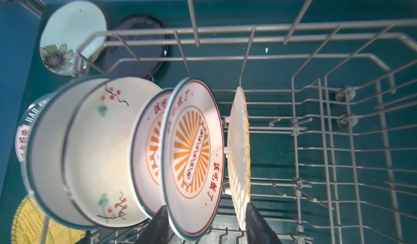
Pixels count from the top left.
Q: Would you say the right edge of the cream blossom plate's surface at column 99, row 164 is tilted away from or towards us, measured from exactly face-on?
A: Away
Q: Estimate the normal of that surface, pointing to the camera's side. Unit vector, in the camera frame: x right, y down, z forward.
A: [0.84, -0.08, -0.54]
